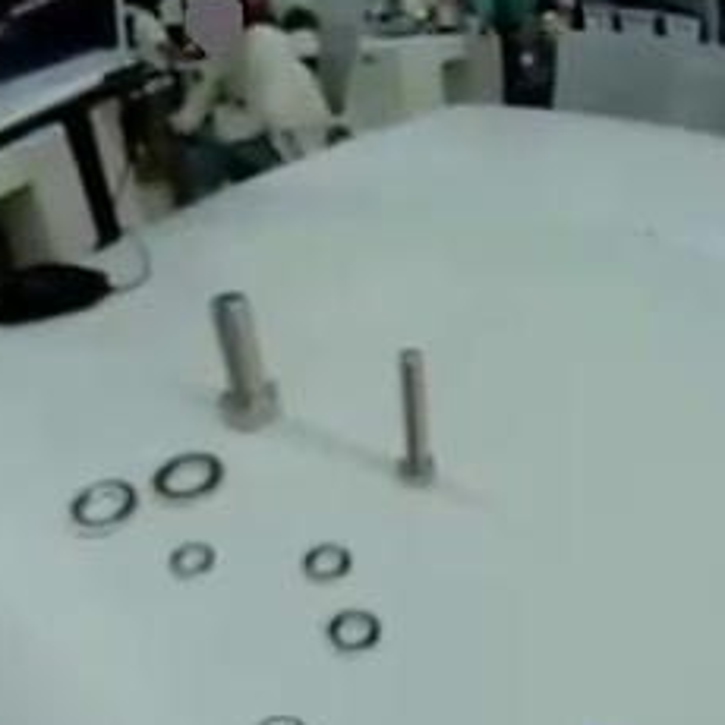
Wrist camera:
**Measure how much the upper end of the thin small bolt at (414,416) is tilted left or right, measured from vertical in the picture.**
left by 4°

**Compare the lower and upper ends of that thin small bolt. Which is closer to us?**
upper

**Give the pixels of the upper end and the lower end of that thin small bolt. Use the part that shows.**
(410,347) and (418,484)

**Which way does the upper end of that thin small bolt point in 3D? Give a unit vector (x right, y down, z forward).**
(-0.10, -0.87, -0.48)

